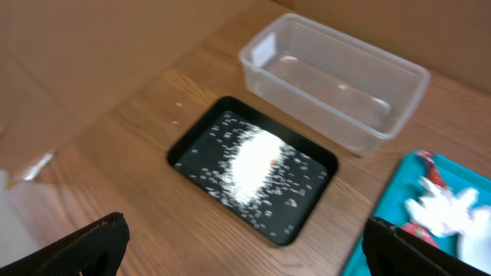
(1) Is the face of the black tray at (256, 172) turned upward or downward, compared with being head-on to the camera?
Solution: up
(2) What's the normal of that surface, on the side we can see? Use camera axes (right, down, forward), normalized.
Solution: x=-0.05, y=-0.50, z=-0.86
